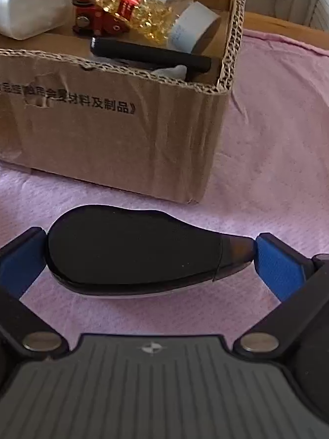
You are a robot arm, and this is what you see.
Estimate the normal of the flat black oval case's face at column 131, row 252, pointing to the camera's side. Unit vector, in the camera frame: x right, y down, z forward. [0.10, -0.55, -0.83]
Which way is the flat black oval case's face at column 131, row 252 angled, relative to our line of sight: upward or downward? up
